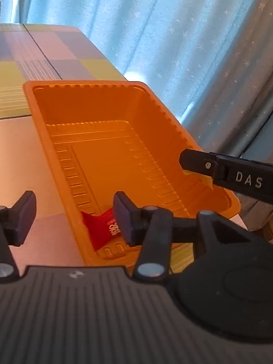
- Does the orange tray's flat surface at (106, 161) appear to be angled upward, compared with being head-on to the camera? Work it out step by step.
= Normal (right, down, forward): [0.39, -0.58, -0.72]
Result: Yes
